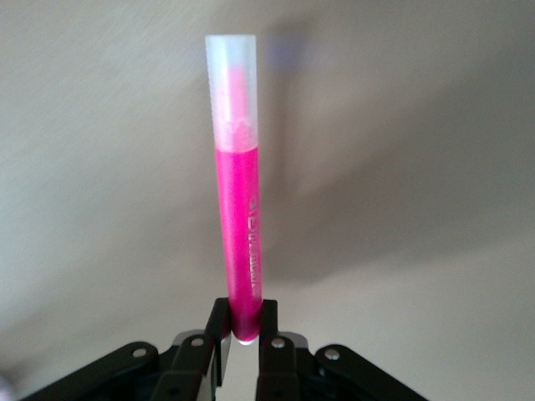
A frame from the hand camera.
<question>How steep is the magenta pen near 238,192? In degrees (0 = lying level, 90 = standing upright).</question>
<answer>2°</answer>
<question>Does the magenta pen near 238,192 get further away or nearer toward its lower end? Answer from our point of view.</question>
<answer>Further away</answer>
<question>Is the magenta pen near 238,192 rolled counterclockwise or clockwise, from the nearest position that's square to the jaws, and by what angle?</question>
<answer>0°</answer>
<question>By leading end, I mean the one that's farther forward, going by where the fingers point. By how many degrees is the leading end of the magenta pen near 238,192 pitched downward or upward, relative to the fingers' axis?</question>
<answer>70° down</answer>
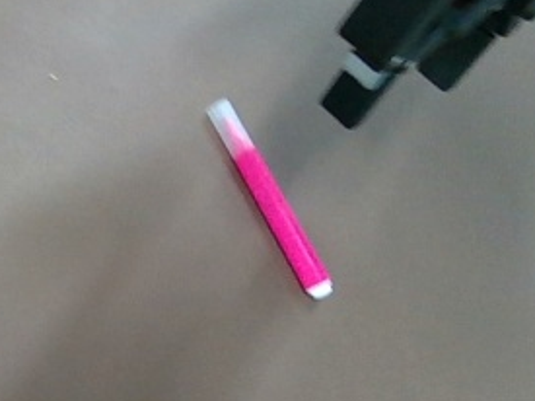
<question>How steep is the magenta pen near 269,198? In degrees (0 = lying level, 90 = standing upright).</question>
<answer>2°</answer>
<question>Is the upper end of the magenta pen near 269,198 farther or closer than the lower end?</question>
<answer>Farther</answer>
